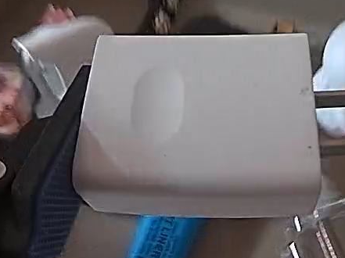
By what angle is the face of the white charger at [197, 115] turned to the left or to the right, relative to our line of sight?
4 degrees left.
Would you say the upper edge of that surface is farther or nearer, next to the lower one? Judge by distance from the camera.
Farther.
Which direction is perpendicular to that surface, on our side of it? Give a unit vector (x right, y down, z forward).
(-0.11, -0.42, -0.90)
